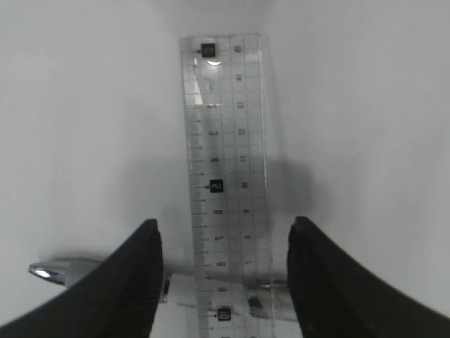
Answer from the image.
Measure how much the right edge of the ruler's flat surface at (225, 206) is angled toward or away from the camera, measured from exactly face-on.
0°
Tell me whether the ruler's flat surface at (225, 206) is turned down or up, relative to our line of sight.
down
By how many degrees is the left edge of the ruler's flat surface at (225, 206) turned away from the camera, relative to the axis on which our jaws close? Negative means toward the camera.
1
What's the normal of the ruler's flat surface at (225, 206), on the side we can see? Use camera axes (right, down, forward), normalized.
(0.00, 0.12, -0.99)
